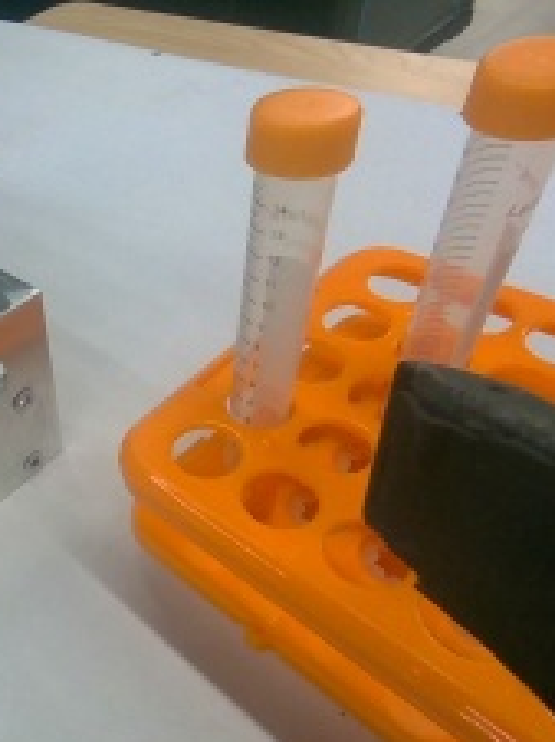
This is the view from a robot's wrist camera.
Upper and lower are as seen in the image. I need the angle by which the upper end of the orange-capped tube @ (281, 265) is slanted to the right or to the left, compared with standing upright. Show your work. Ends: upper (307, 90); lower (257, 426)
Axis, lower to upper (right, down, forward): x=0.11, y=-0.73, z=-0.68
Up: x=0.10, y=-0.72, z=-0.69
Result: 1 degree right
